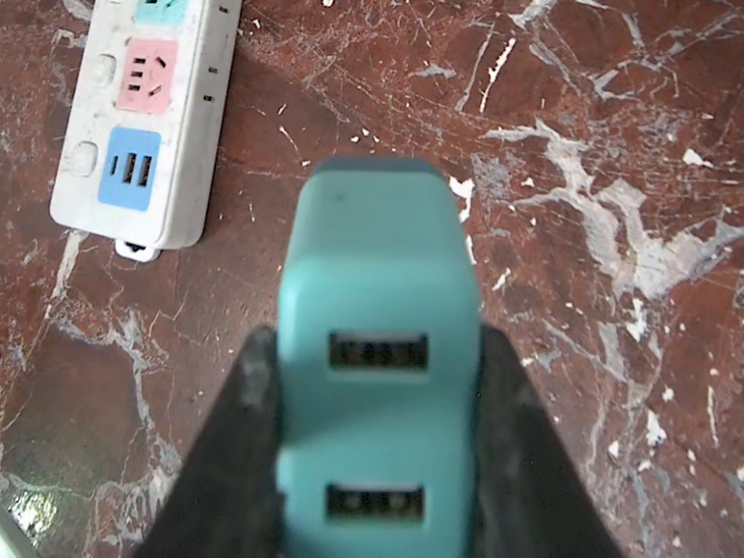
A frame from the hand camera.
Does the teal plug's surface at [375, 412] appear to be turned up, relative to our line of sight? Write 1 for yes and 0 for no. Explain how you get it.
Normal (right, down, forward): x=0.02, y=0.36, z=-0.93
Result: 0
